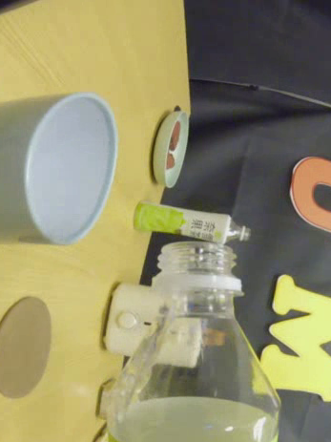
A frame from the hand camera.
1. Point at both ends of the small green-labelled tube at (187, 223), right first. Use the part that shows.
(239, 234) and (134, 215)
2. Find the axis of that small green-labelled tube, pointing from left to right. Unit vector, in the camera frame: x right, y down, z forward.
[0.96, 0.19, -0.23]
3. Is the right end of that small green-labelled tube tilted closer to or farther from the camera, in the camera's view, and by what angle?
9° closer.
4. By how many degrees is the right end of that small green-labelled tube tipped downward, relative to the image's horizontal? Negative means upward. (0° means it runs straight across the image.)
10
